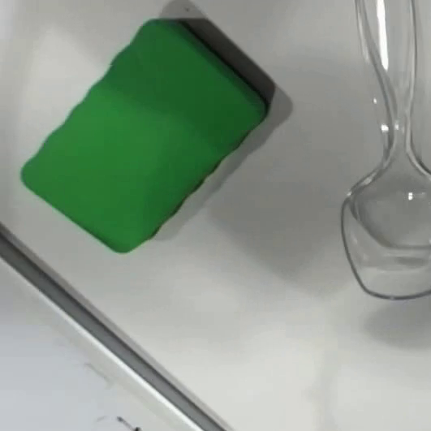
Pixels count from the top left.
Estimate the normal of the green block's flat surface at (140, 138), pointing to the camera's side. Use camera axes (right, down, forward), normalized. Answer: x=-0.33, y=0.29, z=-0.90
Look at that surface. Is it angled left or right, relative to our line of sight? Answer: left
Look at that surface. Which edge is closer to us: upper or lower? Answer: upper
